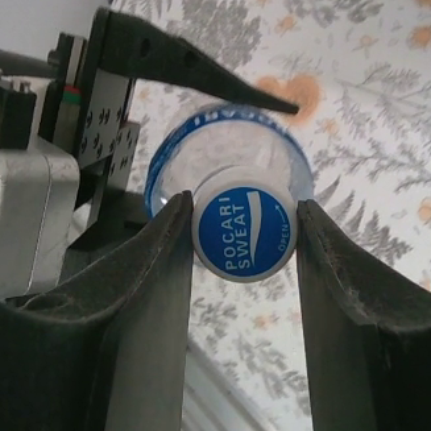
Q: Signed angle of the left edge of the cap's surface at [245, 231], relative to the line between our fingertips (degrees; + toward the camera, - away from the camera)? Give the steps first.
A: Normal (right, down, forward): (-0.02, 0.25, -0.97)
Line between the fingertips: (1.00, 0.01, -0.07)
Result: 3
